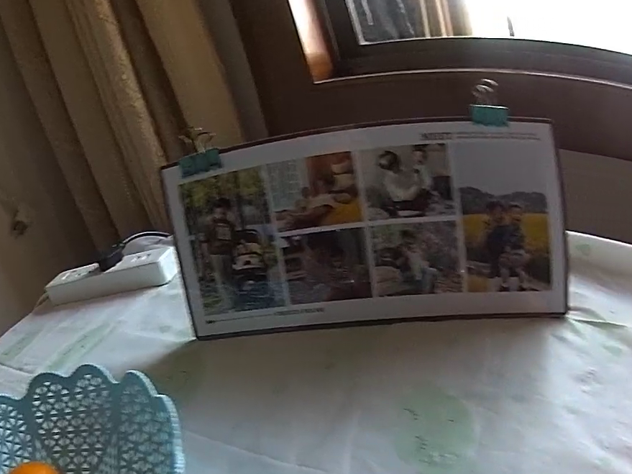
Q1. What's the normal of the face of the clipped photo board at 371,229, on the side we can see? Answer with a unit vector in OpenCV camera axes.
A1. (-0.15, 0.07, -0.99)

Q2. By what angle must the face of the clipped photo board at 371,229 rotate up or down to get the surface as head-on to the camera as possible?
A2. Turn it 3° up.

